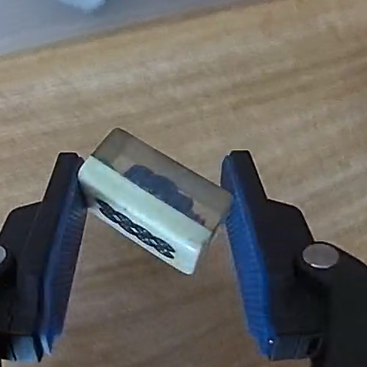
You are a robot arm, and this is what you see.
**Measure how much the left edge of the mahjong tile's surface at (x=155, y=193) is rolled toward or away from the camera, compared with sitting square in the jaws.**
0 degrees

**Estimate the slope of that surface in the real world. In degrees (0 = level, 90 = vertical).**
3 degrees

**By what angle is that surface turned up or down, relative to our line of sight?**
24 degrees up

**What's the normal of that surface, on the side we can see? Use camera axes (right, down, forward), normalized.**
[0.06, -0.43, -0.90]

